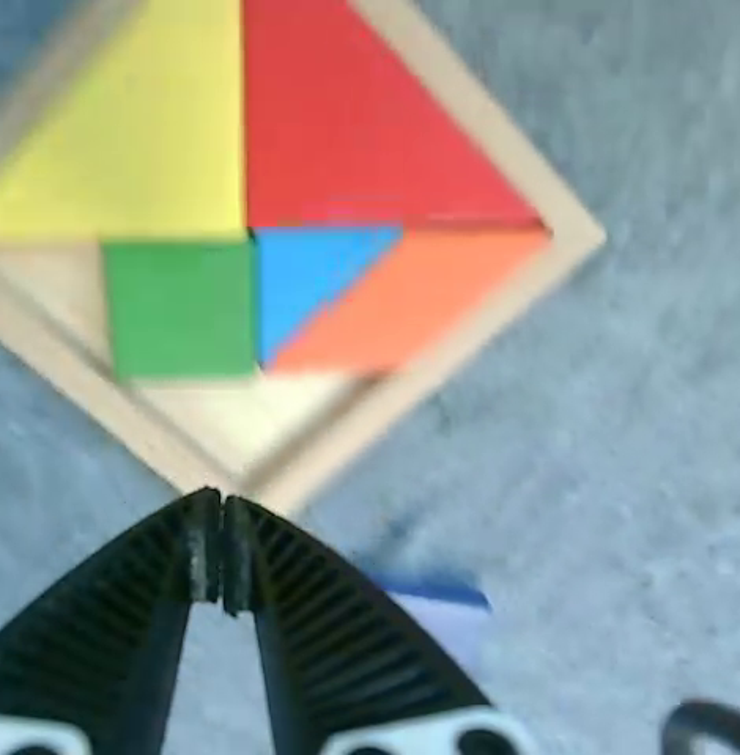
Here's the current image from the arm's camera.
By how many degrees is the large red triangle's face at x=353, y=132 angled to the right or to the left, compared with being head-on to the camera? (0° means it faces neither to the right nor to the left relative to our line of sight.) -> to the right by 7°
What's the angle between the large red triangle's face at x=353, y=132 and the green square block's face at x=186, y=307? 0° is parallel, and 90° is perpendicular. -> 2°
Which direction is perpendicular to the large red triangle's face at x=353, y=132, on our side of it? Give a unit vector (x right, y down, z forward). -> (0.15, 0.31, -0.94)
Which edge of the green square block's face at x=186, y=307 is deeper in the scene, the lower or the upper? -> the lower edge
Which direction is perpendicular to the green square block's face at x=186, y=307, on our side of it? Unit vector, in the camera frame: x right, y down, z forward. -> (0.12, 0.32, -0.94)
